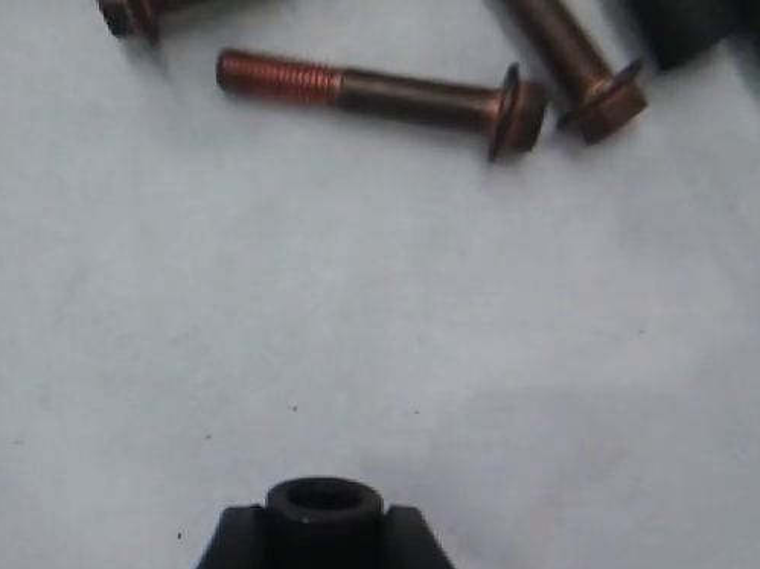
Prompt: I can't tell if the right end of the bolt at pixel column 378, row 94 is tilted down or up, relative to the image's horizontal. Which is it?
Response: down

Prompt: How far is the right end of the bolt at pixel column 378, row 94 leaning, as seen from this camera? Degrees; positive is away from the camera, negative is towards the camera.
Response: -5

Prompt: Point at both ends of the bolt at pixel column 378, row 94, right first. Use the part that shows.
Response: column 543, row 120 and column 216, row 68

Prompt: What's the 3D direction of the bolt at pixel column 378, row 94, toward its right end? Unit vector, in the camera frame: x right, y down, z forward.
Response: [0.98, 0.19, -0.03]

